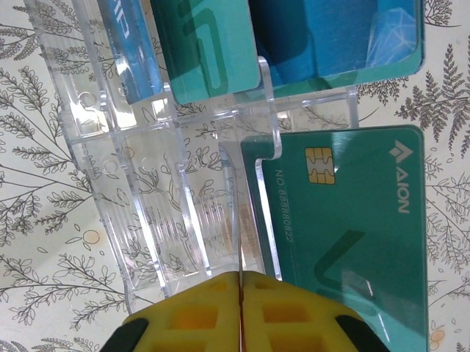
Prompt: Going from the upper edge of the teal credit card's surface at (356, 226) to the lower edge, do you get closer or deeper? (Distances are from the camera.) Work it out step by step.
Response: Normal (right, down, forward): (-0.70, 0.31, -0.64)
Result: Deeper.

